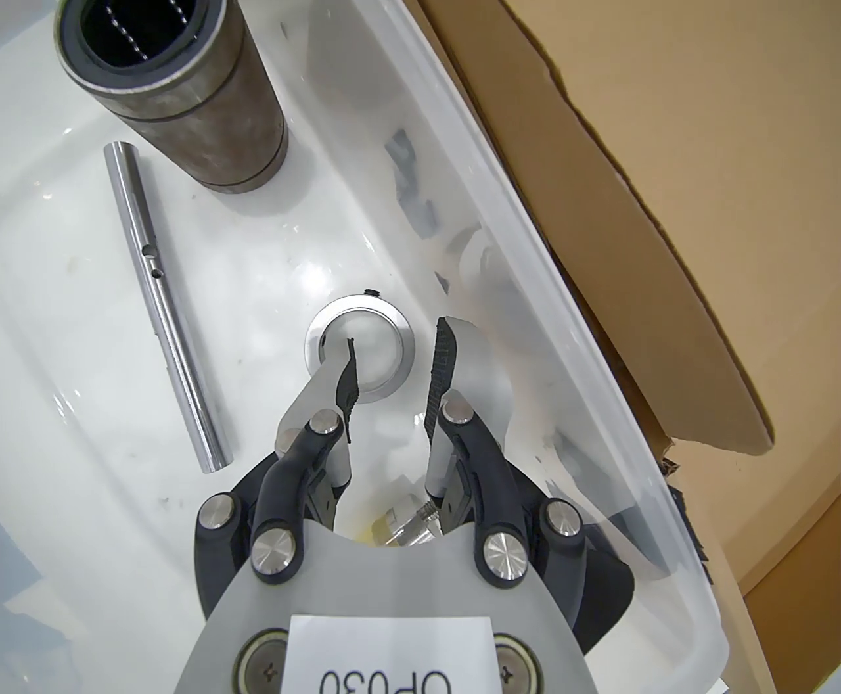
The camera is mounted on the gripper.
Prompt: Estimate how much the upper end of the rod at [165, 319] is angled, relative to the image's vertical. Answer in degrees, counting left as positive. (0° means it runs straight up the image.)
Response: 17

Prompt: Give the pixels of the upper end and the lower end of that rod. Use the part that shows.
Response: [116, 141] and [215, 471]

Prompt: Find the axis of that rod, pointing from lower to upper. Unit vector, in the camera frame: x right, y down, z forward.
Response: (-0.25, -0.96, -0.11)

